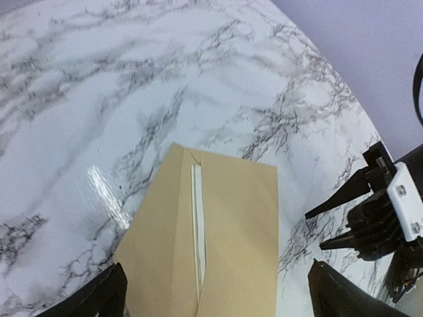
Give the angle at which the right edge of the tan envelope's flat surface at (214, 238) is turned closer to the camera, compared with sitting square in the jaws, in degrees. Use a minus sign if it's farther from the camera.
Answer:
-23
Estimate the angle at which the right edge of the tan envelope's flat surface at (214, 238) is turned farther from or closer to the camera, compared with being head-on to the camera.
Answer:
22° farther
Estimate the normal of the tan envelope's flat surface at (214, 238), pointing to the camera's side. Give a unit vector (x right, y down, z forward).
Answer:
(0.36, -0.34, -0.87)
